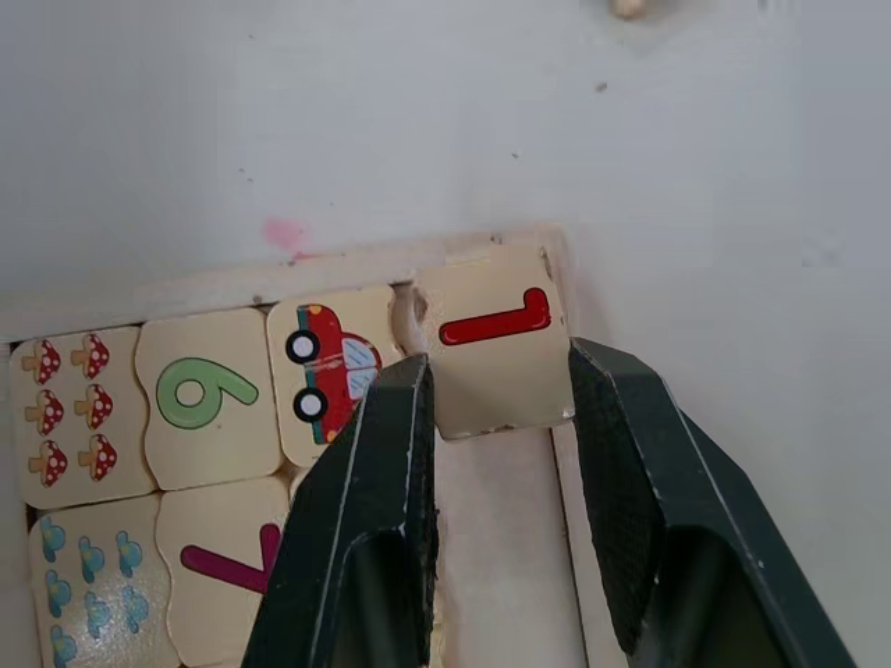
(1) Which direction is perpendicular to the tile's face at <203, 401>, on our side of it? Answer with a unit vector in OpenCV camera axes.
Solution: [-0.03, -0.05, -1.00]
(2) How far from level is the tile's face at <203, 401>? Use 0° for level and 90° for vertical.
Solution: 1°.
